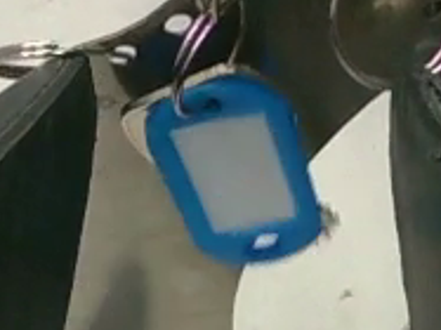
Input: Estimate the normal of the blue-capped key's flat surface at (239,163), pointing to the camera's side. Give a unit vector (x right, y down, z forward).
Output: (-0.14, 0.57, -0.81)
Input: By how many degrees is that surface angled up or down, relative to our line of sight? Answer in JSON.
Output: {"direction": "down", "degrees": 35}
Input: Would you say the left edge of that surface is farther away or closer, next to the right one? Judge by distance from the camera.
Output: Farther away.
